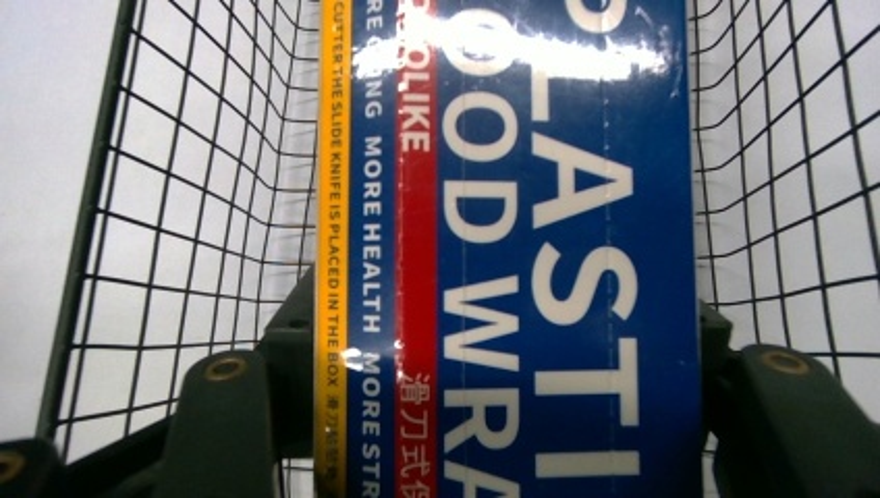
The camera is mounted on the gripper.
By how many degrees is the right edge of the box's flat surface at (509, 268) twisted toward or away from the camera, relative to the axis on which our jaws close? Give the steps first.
Normal (right, down, forward): [0.05, -0.01, -1.00]
Line between the fingertips: [1.00, 0.01, 0.01]
Result: 3° away
